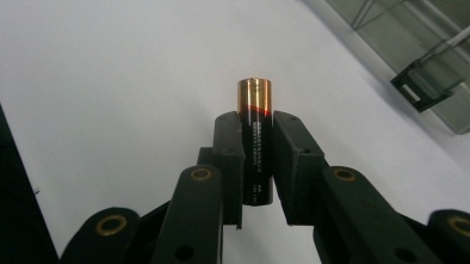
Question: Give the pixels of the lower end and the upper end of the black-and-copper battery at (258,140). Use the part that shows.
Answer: (259,205) and (257,78)

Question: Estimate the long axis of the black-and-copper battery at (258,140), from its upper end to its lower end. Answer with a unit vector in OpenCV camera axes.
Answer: (0.01, 1.00, -0.07)

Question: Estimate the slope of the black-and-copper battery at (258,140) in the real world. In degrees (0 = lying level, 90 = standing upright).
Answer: 12°

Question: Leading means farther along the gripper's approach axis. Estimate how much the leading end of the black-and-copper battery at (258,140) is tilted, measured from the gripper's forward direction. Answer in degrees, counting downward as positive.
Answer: -66

